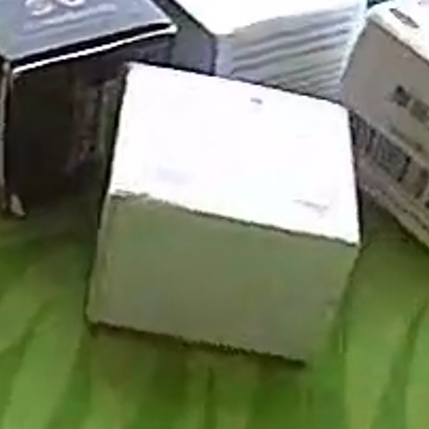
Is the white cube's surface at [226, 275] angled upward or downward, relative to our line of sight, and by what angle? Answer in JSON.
{"direction": "down", "degrees": 43}
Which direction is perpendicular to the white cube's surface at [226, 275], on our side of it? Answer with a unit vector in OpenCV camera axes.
x=-0.02, y=0.65, z=-0.76
